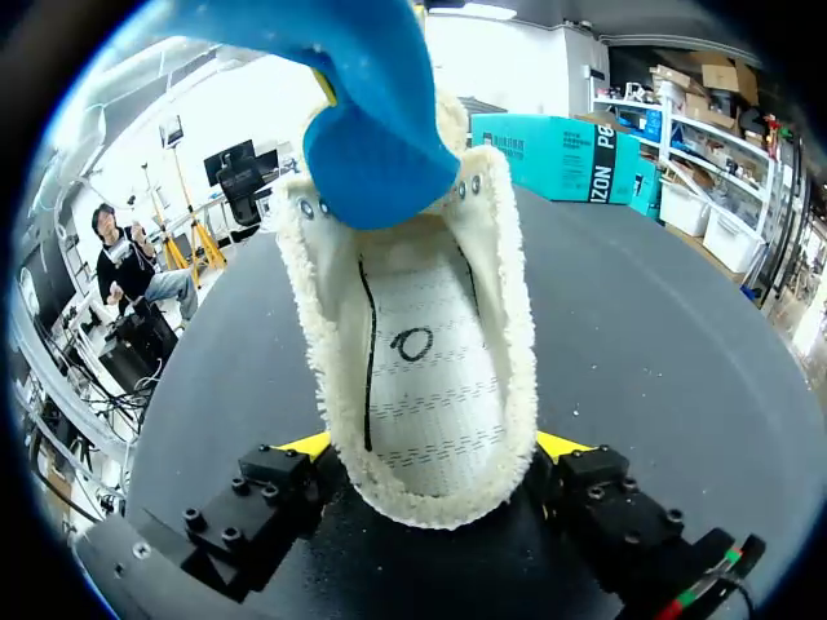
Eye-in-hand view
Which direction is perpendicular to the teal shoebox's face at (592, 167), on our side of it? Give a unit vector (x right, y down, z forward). x=0.17, y=0.61, z=-0.78
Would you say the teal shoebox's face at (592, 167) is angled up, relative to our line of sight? No.
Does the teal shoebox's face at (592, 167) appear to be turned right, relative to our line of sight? Yes.
